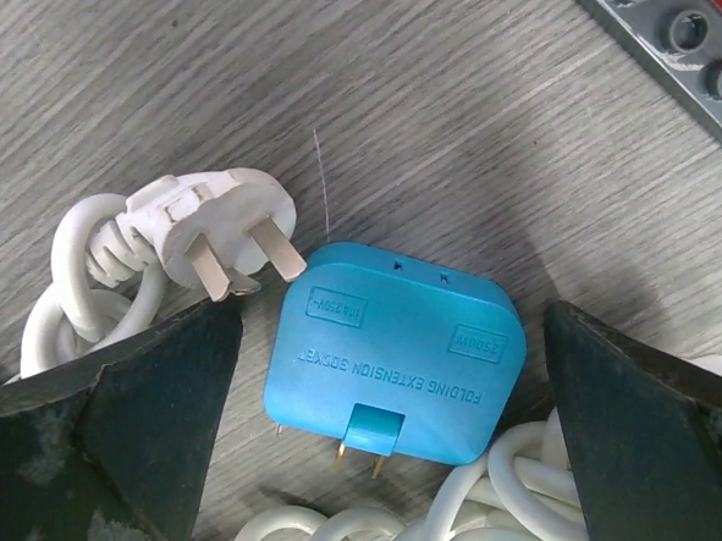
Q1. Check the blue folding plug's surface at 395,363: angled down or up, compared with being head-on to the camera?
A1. down

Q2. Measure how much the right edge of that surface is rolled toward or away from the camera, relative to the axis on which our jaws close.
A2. away by 1°

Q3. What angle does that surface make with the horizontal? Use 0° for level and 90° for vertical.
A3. 4°

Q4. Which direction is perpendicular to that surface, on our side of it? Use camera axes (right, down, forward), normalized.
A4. (-0.05, 0.33, -0.94)

